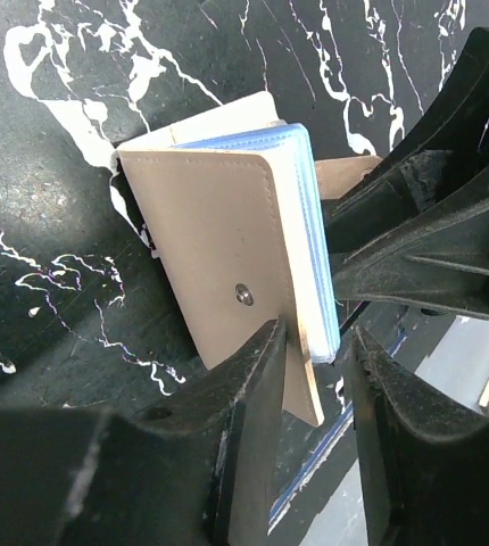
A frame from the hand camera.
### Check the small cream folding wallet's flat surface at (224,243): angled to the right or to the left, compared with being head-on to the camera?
left

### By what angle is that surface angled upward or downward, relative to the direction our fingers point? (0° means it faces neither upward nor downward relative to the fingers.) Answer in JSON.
{"direction": "up", "degrees": 13}

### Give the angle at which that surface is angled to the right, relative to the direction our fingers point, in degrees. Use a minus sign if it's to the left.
-35

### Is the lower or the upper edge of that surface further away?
lower

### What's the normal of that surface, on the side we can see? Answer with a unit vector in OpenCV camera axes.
(-0.68, 0.49, -0.55)

